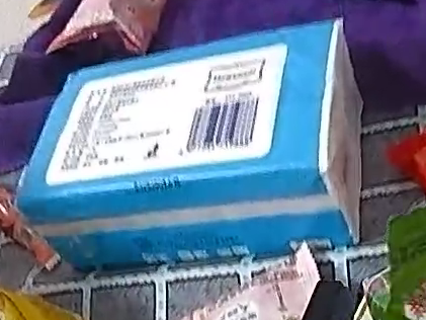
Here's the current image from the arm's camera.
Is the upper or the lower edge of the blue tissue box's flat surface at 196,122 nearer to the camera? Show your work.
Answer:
Normal (right, down, forward): [-0.40, -0.60, -0.69]
Result: the lower edge
